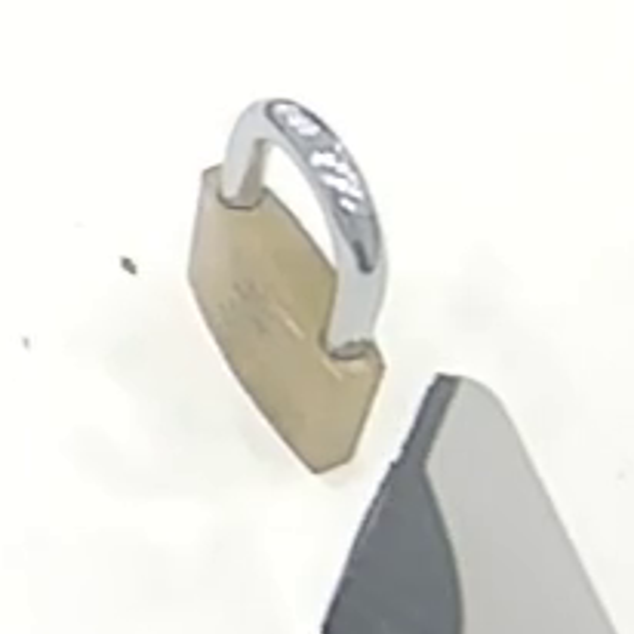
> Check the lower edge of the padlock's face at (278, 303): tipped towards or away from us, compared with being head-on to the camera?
Away from us.
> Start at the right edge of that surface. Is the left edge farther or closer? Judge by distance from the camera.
Farther.
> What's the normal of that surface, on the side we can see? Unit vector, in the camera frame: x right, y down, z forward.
(-0.84, 0.32, -0.44)
